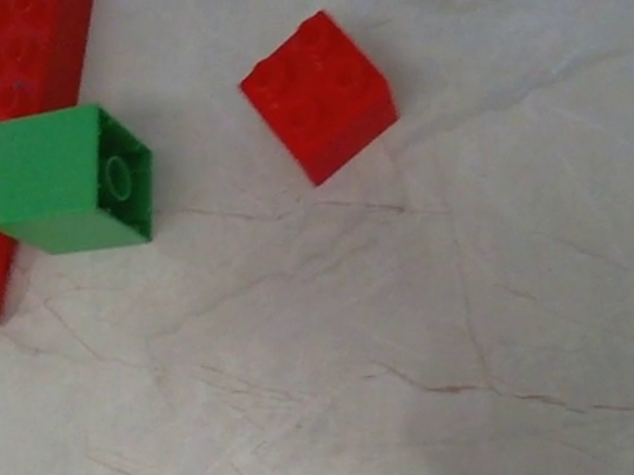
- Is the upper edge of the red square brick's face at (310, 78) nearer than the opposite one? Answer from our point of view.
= no
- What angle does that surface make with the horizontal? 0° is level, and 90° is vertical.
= 4°
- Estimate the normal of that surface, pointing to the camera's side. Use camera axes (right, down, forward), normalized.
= x=-0.21, y=-0.27, z=-0.94
